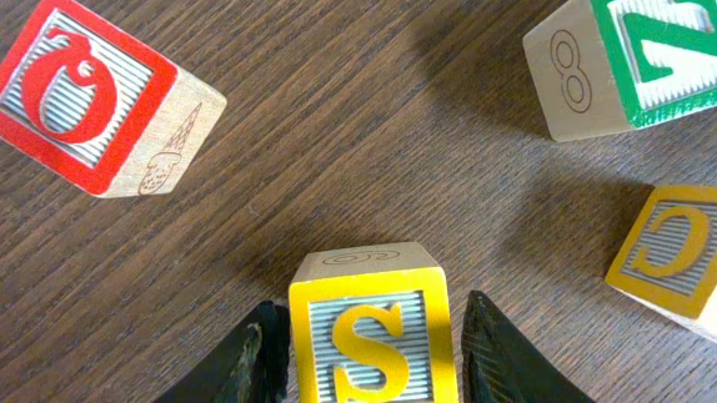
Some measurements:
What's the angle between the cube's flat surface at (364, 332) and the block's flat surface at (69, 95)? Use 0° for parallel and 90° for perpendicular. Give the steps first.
Normal (right, down, forward): [0.01, 0.07, -1.00]
Other normal: [0.02, 0.06, -1.00]
Result: 1°
